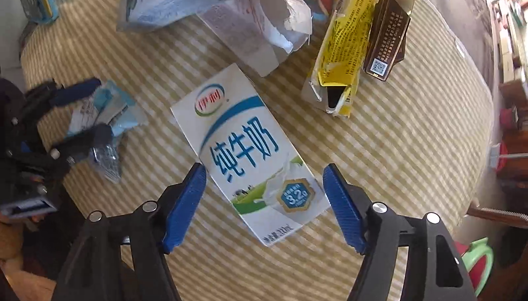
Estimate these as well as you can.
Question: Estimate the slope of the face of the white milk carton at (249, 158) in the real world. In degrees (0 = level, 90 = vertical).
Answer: 1°

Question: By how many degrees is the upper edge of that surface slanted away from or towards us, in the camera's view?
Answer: 6° towards

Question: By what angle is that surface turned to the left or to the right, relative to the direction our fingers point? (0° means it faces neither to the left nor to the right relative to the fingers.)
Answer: 1° right

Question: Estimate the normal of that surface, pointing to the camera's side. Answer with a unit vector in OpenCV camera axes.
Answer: [0.01, 0.06, -1.00]

